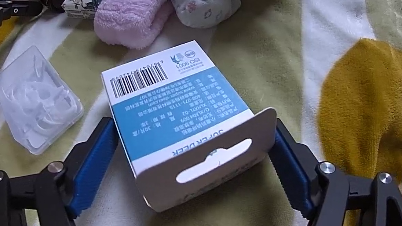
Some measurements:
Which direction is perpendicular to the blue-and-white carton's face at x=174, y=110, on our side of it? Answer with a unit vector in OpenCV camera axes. [-0.03, -0.54, -0.84]
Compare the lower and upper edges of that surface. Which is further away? The upper edge
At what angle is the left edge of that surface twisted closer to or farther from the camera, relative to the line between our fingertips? 4 deg farther from the camera
